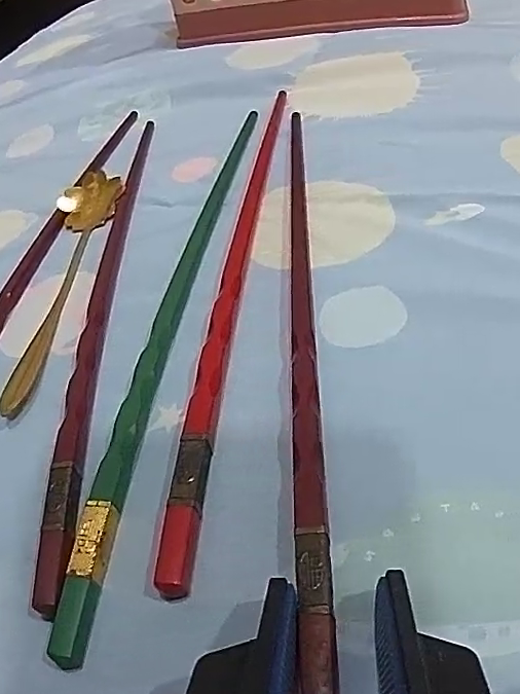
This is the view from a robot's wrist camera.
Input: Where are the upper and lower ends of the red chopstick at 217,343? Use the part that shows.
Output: 282,91 and 168,599
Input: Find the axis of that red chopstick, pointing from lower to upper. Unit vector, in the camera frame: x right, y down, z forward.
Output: x=0.11, y=-0.72, z=0.68
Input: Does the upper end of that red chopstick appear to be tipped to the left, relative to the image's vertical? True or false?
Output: false
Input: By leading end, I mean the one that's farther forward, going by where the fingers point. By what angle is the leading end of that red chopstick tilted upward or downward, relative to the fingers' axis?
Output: 40° up
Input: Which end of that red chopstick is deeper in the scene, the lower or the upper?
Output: upper
